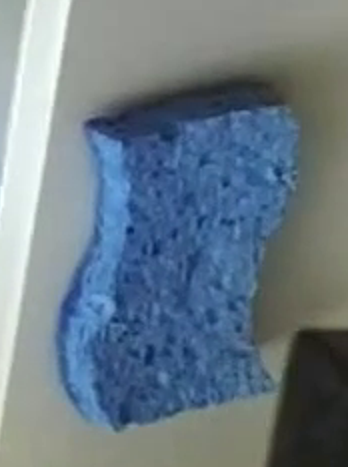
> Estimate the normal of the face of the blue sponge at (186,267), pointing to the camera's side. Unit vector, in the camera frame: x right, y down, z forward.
(0.54, 0.37, -0.76)
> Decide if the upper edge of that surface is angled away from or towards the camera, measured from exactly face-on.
towards the camera
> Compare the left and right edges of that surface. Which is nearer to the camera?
the left edge
